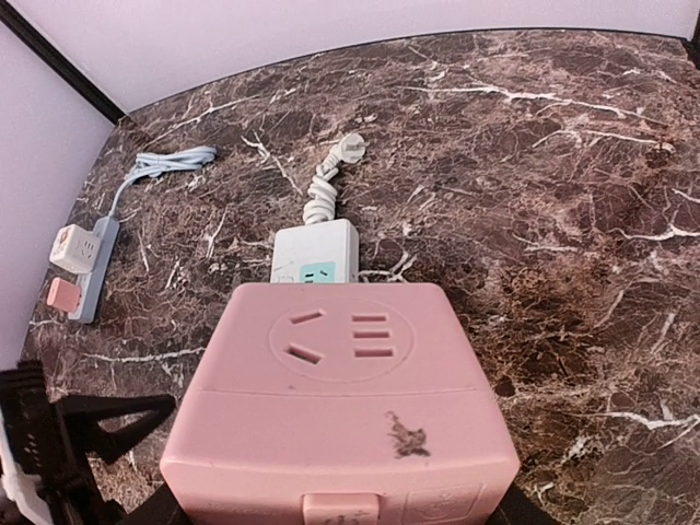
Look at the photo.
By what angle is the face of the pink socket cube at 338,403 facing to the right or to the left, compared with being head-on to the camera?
right by 1 degree
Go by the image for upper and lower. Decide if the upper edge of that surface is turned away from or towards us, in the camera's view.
away
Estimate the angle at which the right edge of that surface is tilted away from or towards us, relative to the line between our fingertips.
away by 1 degree
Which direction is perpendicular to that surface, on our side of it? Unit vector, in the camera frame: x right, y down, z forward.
x=0.02, y=-0.89, z=-0.46
